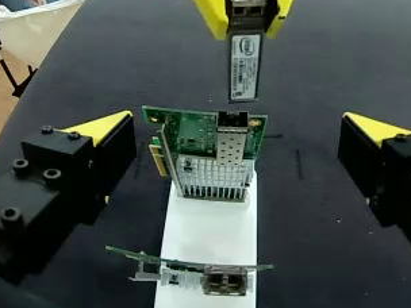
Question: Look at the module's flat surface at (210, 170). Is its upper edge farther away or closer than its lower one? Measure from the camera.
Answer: Closer.

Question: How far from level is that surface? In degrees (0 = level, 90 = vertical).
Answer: 87°.

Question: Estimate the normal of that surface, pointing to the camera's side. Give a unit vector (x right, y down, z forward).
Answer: [-0.10, 0.88, -0.47]

